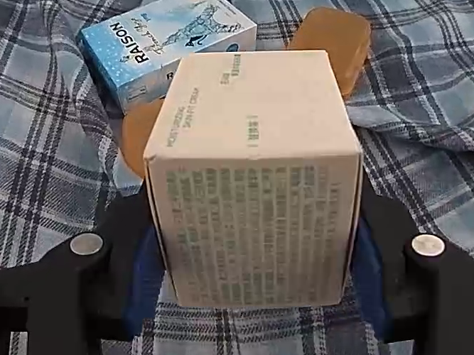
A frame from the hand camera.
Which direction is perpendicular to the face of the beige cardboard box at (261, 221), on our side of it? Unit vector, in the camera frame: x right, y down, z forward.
x=-0.05, y=0.61, z=-0.79
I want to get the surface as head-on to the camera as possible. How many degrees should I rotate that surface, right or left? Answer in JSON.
{"turn": "none", "degrees": 0}
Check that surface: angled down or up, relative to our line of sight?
Down.
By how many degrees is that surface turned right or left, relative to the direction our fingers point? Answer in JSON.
{"direction": "left", "degrees": 1}
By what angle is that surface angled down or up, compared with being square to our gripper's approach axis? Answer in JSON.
{"direction": "down", "degrees": 5}
